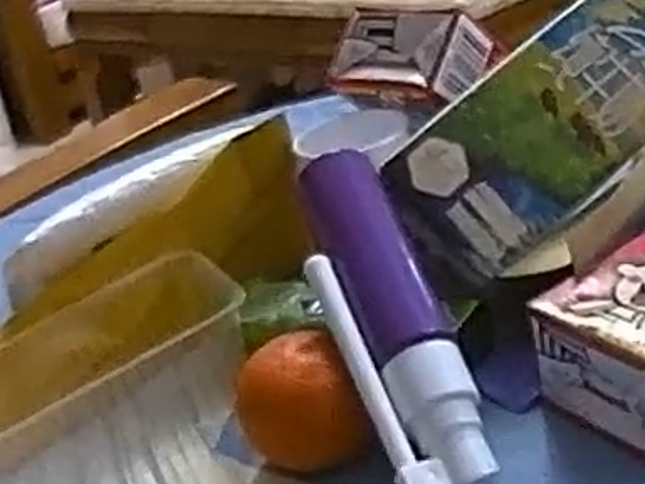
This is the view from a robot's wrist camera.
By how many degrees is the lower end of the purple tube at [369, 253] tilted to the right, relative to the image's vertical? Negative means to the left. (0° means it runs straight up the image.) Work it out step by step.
Ends: lower [416, 352]; upper [323, 153]
Result: 25

